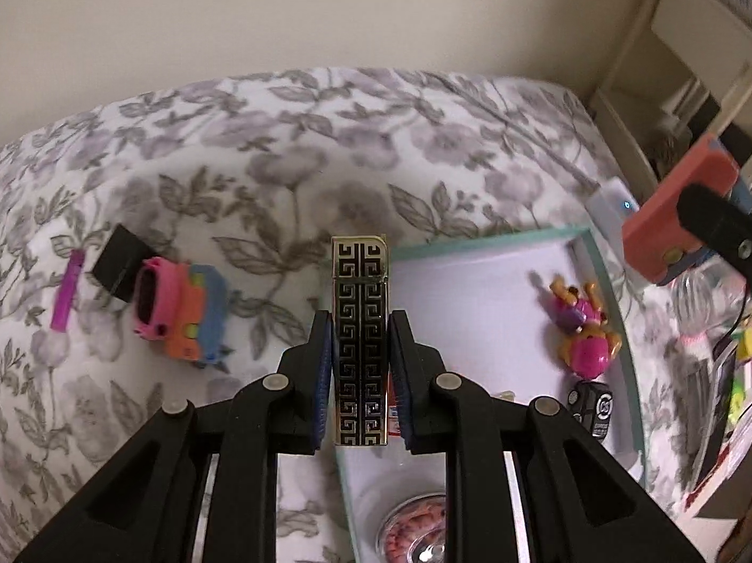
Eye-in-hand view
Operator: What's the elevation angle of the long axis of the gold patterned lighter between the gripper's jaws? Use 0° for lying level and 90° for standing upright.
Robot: 19 degrees
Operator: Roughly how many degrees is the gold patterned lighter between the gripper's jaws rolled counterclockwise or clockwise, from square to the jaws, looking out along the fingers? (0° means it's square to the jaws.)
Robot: 0 degrees
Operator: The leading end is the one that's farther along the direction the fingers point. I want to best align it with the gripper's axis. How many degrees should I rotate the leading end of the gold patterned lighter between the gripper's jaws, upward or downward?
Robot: turn it down by 66 degrees
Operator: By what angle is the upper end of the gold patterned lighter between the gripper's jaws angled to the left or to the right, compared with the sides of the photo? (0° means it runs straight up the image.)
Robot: 0 degrees
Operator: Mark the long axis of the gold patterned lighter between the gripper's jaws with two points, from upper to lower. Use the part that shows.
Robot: column 360, row 236 and column 359, row 445
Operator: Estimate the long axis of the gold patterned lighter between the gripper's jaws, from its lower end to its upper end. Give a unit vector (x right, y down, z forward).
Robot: [0.00, -1.00, 0.02]
